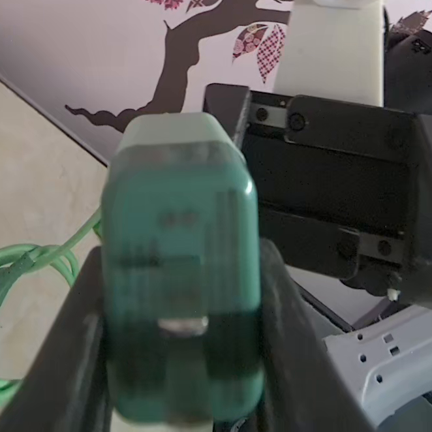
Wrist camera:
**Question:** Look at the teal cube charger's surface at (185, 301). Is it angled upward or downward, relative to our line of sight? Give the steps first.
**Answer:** Normal (right, down, forward): [0.08, 0.38, -0.92]
Result: down

